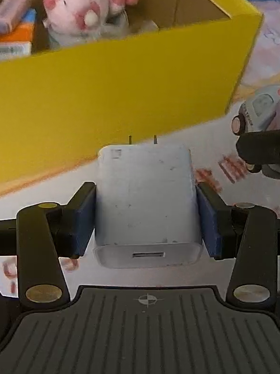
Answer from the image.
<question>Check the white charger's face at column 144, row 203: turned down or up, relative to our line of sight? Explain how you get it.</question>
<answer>Normal (right, down, forward): (-0.02, -0.46, -0.89)
Result: up</answer>
